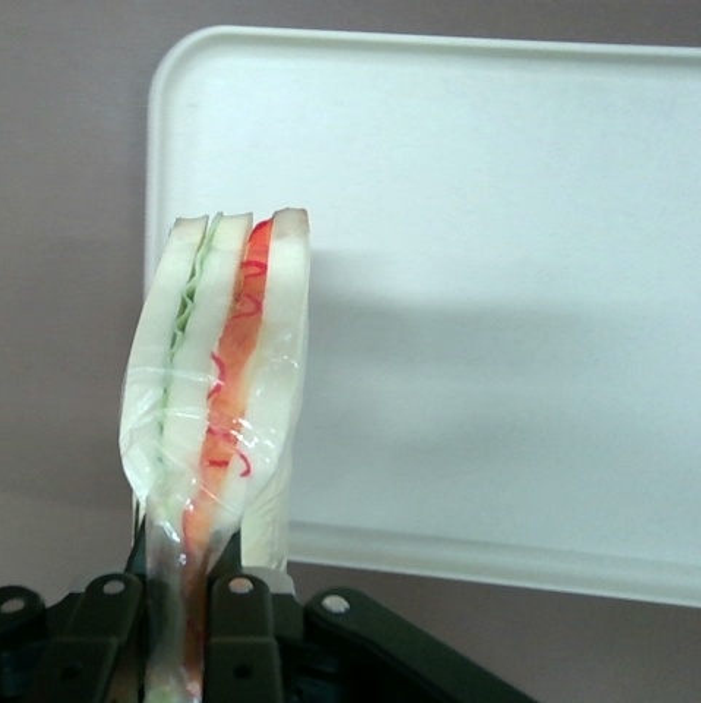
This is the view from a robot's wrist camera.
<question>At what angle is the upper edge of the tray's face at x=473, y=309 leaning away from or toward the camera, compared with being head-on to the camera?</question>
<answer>11° toward</answer>
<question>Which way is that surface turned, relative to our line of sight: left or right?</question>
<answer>right</answer>
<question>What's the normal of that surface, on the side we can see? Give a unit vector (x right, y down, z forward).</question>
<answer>x=0.09, y=0.26, z=-0.96</answer>
